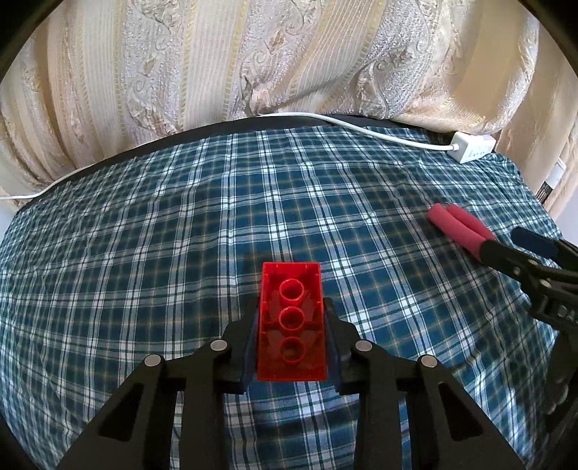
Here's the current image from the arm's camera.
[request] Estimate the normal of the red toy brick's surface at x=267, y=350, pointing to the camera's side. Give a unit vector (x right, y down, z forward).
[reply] (-0.02, -0.61, -0.79)
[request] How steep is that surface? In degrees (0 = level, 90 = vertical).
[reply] 2°.
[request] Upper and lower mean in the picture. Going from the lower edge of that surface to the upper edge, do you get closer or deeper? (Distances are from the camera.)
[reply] Deeper.
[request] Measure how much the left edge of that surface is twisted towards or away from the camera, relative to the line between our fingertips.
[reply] 2° away from the camera.
